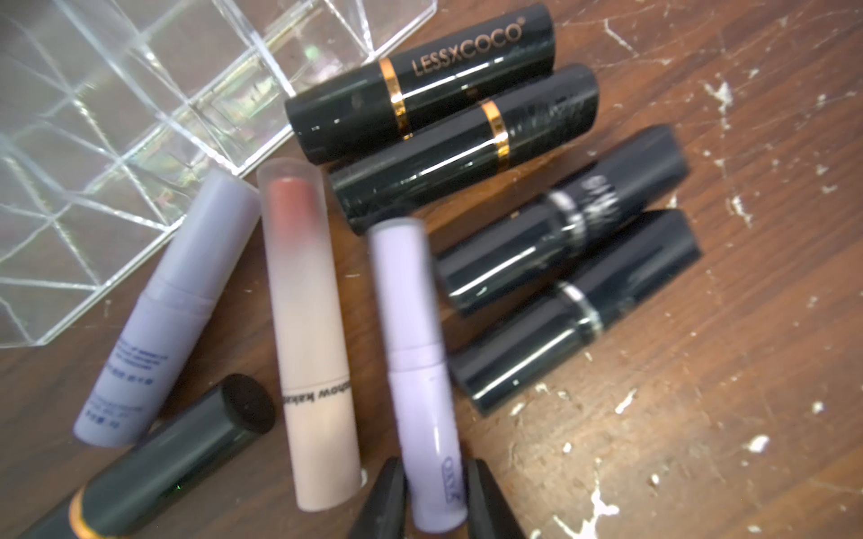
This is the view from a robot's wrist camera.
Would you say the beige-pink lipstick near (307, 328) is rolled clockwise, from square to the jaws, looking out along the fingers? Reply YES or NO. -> NO
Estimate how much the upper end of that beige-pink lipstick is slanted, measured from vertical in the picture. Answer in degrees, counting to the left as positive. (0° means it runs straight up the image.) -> 8
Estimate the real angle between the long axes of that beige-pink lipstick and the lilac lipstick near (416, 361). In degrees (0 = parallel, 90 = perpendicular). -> 1°.
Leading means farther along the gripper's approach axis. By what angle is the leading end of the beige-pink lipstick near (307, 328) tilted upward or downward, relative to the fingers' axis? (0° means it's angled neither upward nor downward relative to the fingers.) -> Up by 59°.
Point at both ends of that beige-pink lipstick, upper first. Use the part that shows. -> (284, 158) and (332, 507)
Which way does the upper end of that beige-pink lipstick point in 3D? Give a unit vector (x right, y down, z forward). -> x=-0.17, y=-0.97, z=0.14
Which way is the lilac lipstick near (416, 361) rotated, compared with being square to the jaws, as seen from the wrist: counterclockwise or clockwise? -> CCW.
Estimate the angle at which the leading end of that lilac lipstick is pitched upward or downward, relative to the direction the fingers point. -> Up by 60°.
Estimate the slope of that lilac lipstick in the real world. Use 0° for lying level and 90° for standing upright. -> 0°.
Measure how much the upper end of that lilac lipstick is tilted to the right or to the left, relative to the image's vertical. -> Left by 9°.
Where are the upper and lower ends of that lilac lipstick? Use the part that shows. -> (395, 218) and (442, 533)
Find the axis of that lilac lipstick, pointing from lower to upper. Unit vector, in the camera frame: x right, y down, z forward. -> x=-0.16, y=-0.98, z=0.13
